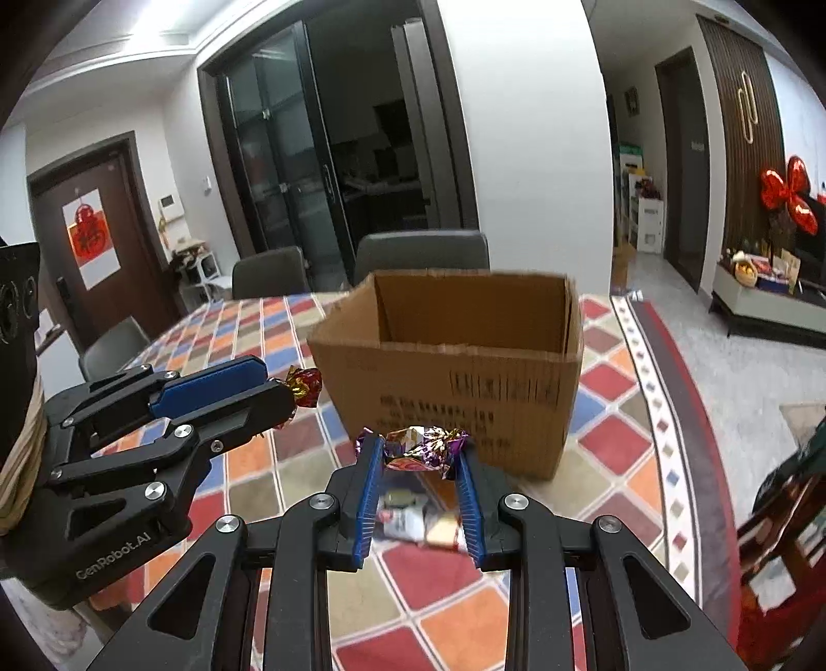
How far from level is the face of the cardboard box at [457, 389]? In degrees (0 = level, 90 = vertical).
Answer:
88°
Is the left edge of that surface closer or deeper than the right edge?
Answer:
Deeper
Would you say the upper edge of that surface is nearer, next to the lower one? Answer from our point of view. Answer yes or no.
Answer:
Yes
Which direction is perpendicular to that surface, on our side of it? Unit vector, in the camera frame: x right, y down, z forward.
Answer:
(-0.36, 0.56, -0.75)
